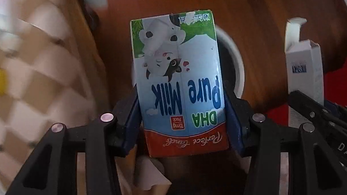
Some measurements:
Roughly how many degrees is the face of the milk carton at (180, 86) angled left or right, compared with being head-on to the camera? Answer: 4 degrees left
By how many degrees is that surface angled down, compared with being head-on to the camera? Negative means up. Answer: 9
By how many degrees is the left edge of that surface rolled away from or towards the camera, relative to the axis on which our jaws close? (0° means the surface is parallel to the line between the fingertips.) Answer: 4 degrees away from the camera
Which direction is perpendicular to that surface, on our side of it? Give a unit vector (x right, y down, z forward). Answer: [-0.10, 0.21, -0.97]
